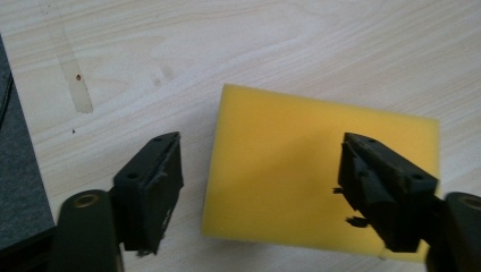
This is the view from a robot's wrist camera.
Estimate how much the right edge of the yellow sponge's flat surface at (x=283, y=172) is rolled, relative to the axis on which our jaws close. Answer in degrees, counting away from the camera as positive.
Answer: 5
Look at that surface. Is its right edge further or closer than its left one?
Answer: Further
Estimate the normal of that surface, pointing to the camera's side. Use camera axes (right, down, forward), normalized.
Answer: [0.09, -0.18, -0.98]
